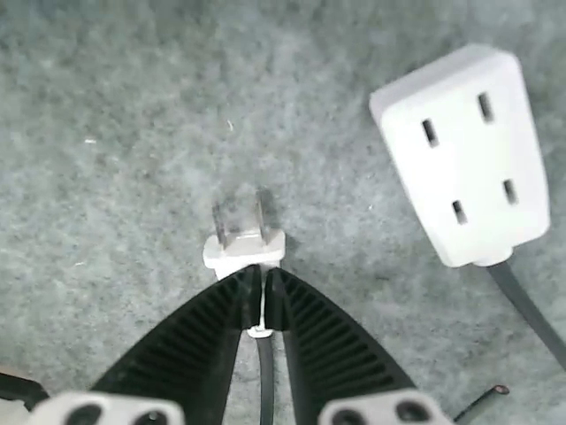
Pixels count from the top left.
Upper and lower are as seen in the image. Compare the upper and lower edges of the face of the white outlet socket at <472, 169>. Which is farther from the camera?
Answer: the lower edge
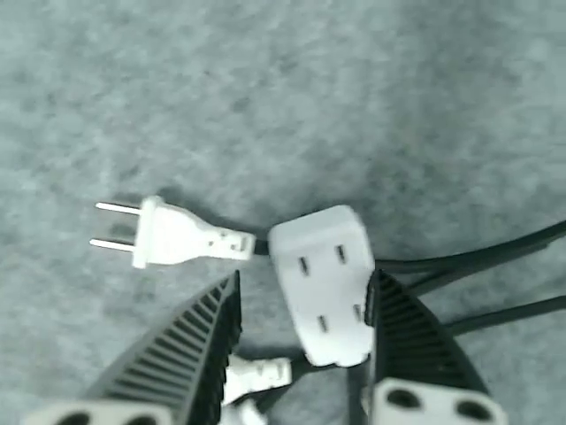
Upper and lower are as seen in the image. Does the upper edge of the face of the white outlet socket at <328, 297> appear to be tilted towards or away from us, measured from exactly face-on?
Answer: towards us
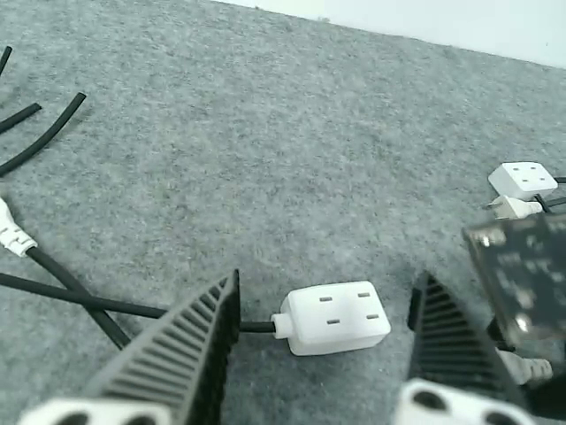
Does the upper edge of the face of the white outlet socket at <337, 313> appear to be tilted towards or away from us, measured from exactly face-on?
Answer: away from us
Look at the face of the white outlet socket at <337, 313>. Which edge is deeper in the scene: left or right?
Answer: the right edge
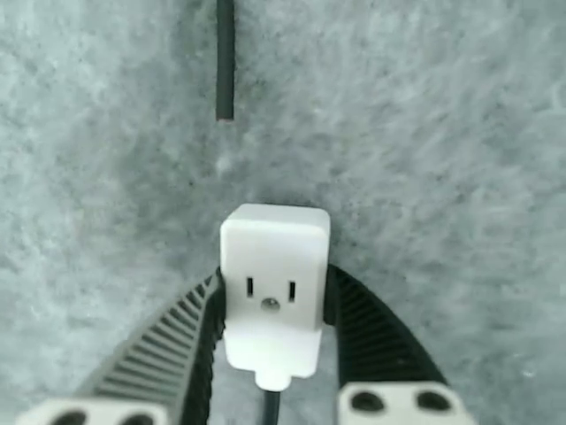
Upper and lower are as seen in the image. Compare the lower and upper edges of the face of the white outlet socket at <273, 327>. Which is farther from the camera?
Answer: the lower edge
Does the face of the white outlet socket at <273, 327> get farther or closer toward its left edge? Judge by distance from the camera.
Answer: farther
